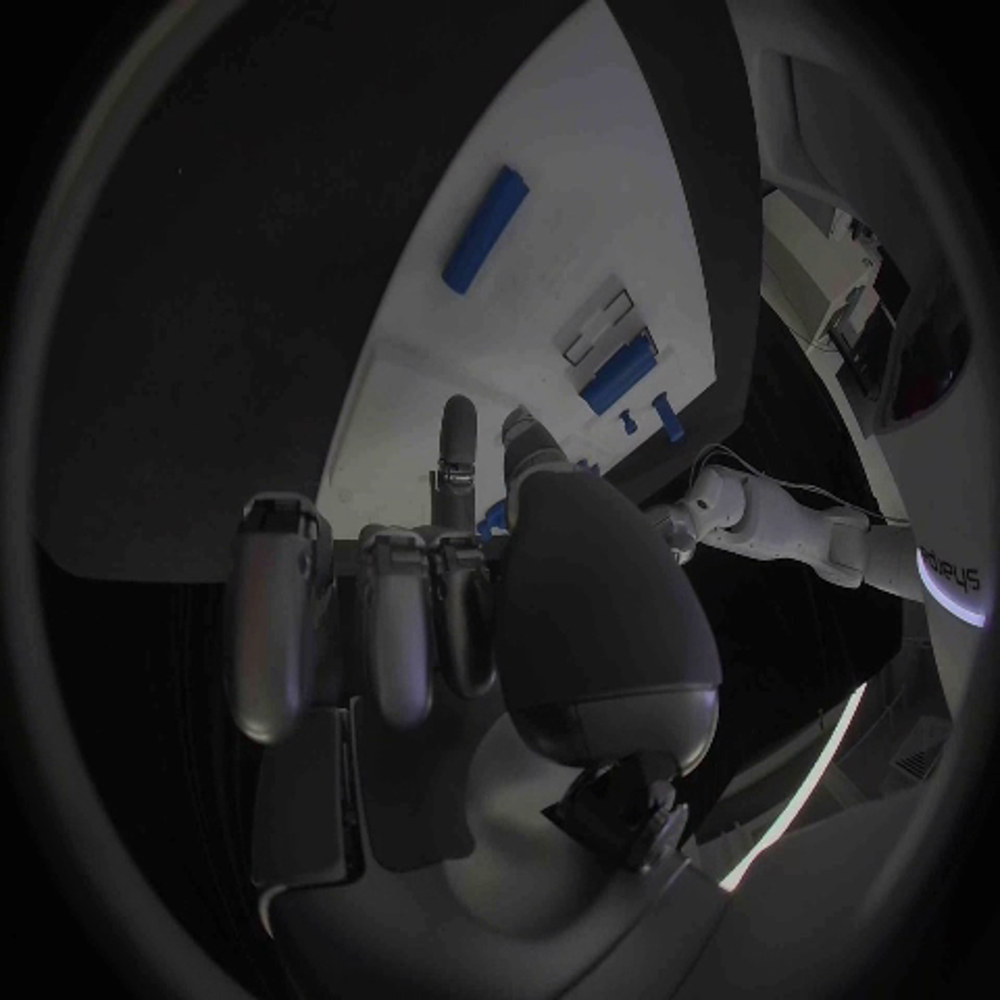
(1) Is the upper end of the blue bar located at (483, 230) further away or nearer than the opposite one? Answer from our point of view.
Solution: nearer
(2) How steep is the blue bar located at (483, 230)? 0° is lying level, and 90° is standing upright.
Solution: 0°
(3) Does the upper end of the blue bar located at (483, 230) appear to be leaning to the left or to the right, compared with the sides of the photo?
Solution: right
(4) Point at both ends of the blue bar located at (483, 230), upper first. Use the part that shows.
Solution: (519, 175) and (450, 286)
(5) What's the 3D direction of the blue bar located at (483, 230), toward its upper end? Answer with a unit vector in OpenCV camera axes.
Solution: (0.61, -0.50, -0.62)
